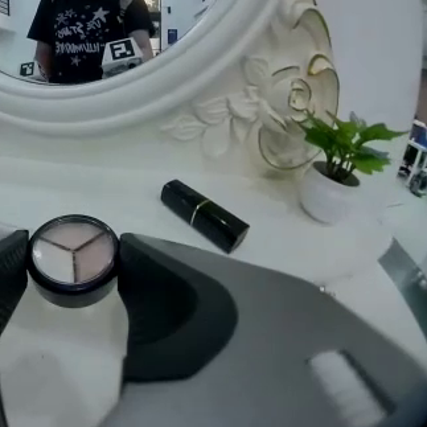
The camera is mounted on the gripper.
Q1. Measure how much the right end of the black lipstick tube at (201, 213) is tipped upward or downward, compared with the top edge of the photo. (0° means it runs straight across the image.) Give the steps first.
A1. Ends: right (241, 242); left (163, 186)
Result: 36° downward.

